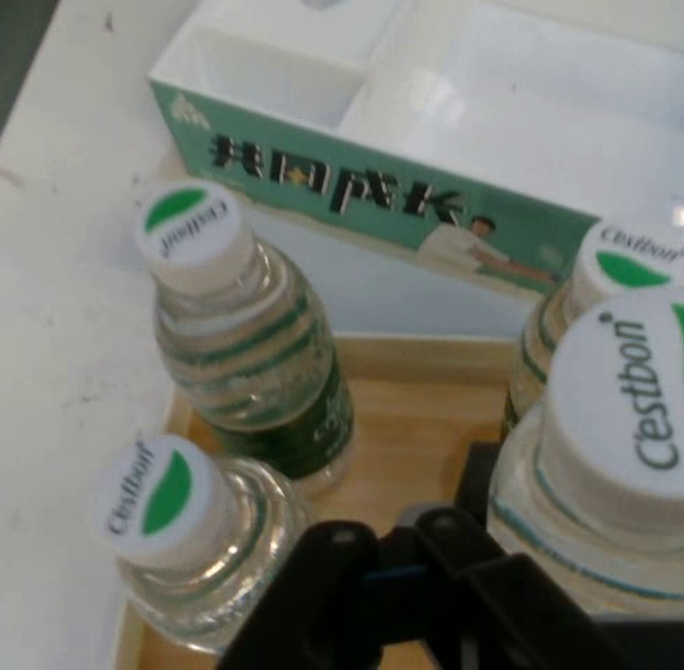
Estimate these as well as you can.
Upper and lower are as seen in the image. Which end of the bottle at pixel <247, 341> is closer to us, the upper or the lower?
upper
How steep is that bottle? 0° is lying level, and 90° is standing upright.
80 degrees
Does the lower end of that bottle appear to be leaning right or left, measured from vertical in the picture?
right
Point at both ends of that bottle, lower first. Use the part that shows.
<327, 486> and <163, 188>
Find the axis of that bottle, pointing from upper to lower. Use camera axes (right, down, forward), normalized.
(0.22, 0.57, 0.79)
